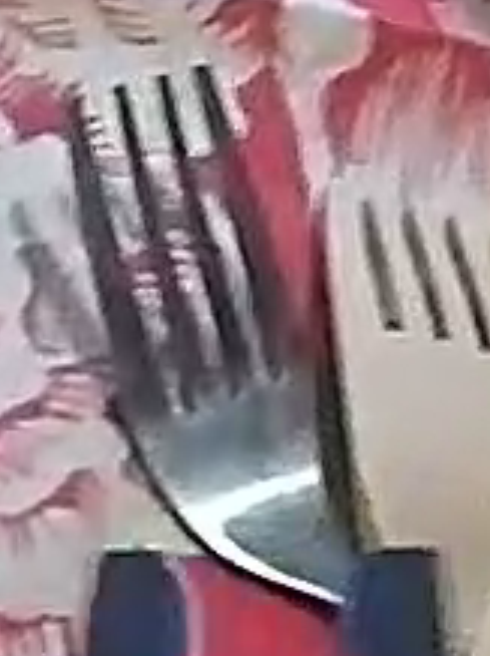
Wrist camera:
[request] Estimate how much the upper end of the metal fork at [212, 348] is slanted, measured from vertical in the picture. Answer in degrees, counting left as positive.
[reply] 17
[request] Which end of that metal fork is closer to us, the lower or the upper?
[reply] the lower end
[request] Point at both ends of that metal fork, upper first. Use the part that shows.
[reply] [129, 74] and [296, 622]
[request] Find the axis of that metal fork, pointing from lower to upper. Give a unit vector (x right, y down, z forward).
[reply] [-0.28, -0.88, 0.38]
